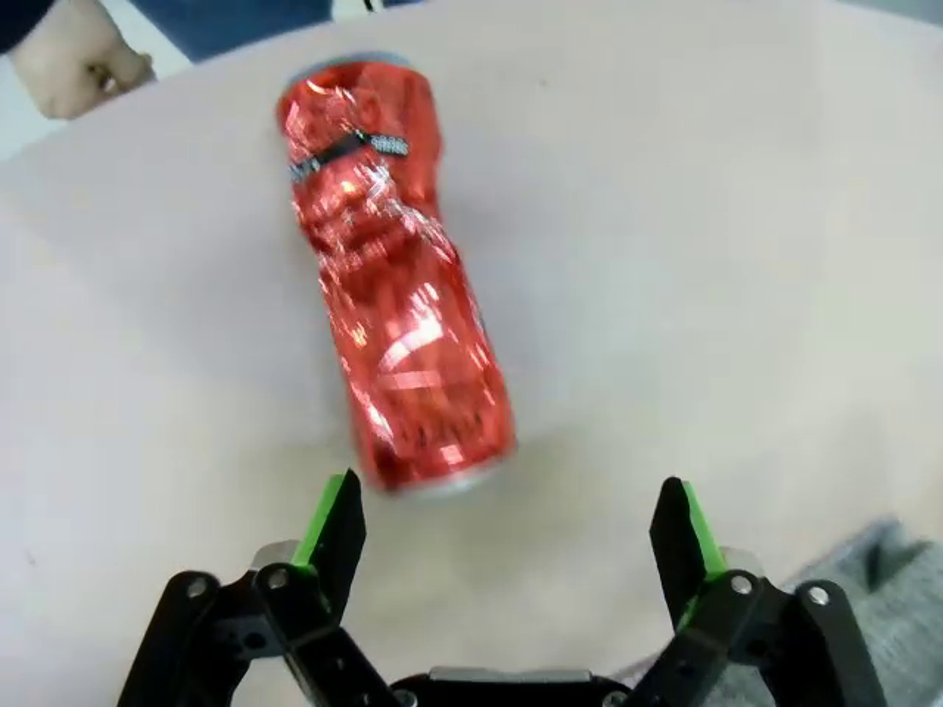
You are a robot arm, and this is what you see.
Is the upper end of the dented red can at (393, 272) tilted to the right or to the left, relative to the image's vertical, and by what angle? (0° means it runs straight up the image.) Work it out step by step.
Ends: upper (340, 61); lower (451, 482)
Result: to the left by 15 deg
